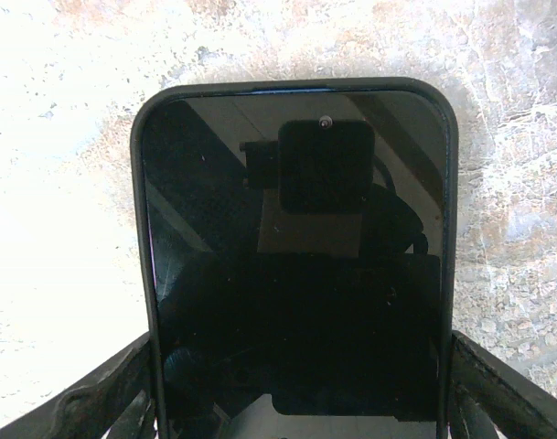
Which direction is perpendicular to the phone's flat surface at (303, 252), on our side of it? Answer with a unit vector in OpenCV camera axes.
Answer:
x=-0.08, y=0.12, z=-0.99
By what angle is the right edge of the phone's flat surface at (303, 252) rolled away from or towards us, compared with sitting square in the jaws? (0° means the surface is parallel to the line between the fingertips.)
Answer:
1° towards us
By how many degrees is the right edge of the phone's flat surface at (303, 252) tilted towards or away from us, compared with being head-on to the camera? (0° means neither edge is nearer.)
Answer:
0°
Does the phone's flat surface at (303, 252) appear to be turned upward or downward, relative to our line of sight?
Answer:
Downward
